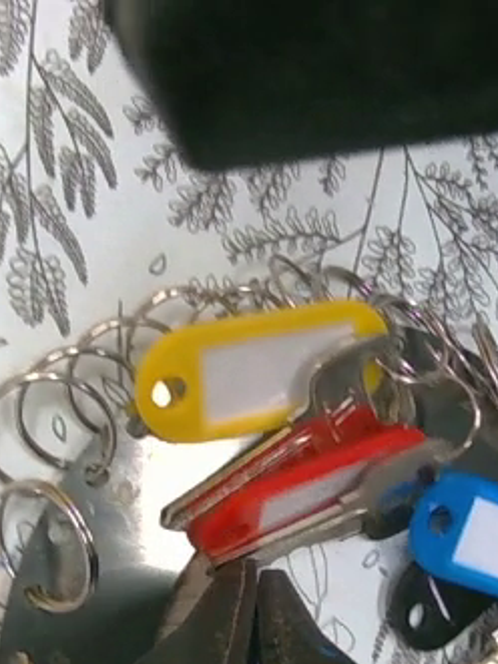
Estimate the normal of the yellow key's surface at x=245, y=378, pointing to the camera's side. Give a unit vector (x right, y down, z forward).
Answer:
x=0.38, y=0.24, z=-0.90
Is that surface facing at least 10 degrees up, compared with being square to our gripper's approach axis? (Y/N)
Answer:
Y
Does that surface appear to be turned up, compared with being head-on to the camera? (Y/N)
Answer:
N
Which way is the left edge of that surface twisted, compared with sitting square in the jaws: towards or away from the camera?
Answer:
Towards the camera.
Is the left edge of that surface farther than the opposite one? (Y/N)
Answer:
N
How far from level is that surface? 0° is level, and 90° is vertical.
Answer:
25 degrees.
